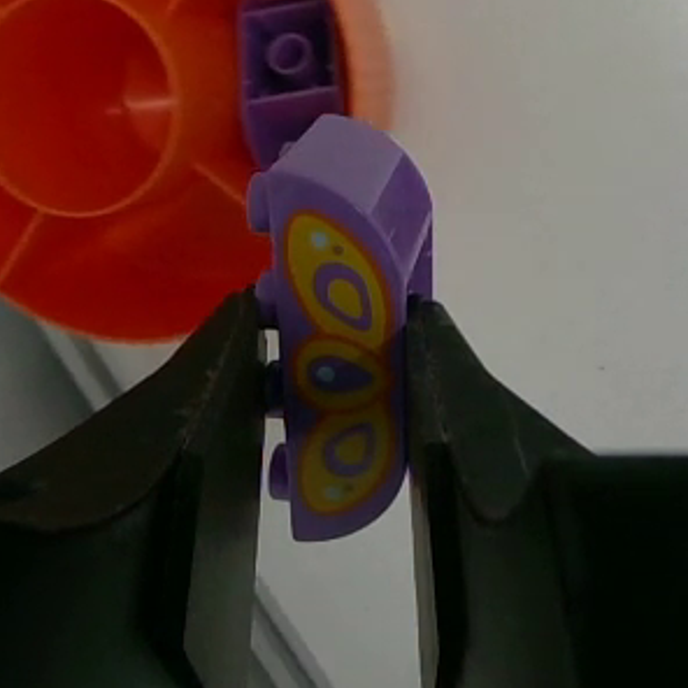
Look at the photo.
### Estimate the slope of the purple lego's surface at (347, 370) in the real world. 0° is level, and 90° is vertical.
8°

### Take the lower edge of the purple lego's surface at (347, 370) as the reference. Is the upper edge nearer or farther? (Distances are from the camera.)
nearer

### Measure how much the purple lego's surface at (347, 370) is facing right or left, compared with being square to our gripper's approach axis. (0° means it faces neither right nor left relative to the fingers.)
5° left

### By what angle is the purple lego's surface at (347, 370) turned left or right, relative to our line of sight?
6° left

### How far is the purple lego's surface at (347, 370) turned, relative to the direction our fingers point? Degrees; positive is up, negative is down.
39

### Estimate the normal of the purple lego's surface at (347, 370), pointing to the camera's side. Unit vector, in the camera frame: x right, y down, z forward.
(-0.10, 0.33, -0.94)

